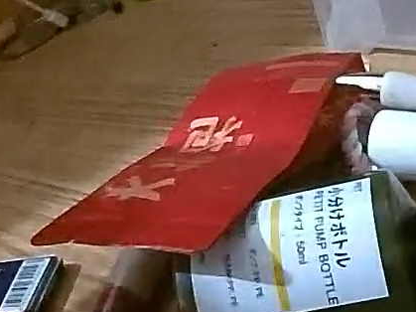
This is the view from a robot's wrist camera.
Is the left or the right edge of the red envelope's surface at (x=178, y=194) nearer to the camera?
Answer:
The right edge.
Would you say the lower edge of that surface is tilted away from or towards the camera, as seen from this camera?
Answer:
Towards the camera.
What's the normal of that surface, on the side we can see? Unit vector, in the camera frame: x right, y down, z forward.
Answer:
(-0.18, -0.94, -0.30)
